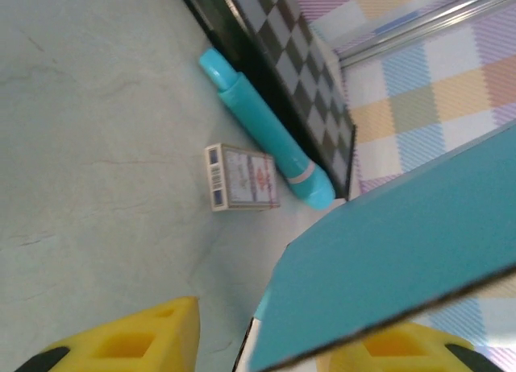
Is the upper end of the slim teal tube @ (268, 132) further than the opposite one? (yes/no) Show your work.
Ends: upper (205, 52); lower (327, 206)
Axis, lower to upper (right, down, forward): [-0.58, -0.62, -0.53]
Result: No
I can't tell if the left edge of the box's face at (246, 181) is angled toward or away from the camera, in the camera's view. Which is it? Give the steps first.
Normal (right, down, forward): [0.81, -0.20, -0.55]
Result: Toward the camera
